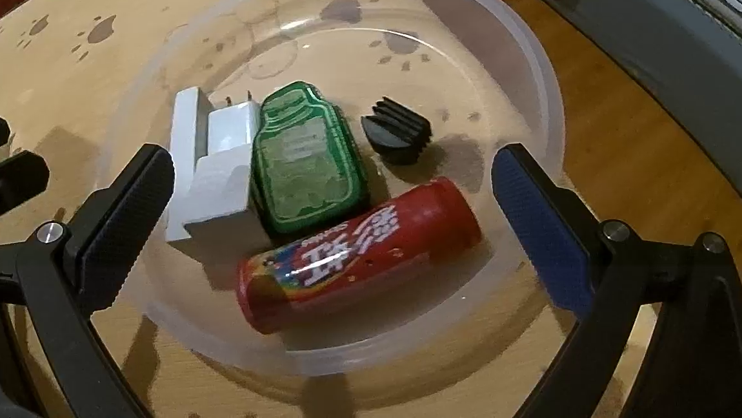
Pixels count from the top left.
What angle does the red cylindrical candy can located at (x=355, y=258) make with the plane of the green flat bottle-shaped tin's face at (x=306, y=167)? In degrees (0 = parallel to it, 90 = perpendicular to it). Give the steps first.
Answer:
Ends: left (x=236, y=299); right (x=468, y=203)
Axis, right to left (right, down, forward): [-0.91, 0.41, -0.02]
Other normal: [-0.28, -0.17, -0.94]
Result: 12°
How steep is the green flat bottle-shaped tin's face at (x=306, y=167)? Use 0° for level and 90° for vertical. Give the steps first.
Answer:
Normal (right, down, forward): [-0.28, -0.17, -0.94]
Up: [-0.18, -0.39, -0.90]
Result: 14°
